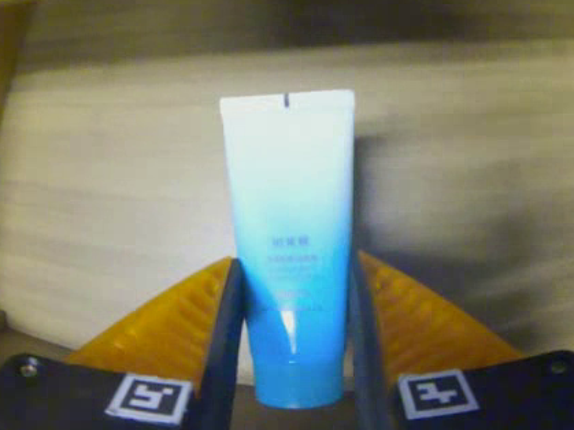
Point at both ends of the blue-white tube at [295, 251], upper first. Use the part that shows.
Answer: [293, 91] and [298, 408]
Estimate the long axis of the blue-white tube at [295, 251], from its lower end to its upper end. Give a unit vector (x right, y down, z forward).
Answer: [-0.01, -0.98, -0.21]
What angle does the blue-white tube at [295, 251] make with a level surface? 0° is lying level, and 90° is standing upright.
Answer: 17°
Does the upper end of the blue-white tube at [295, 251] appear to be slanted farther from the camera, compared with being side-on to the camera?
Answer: no
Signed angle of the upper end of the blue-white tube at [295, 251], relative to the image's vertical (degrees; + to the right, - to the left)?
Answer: -1
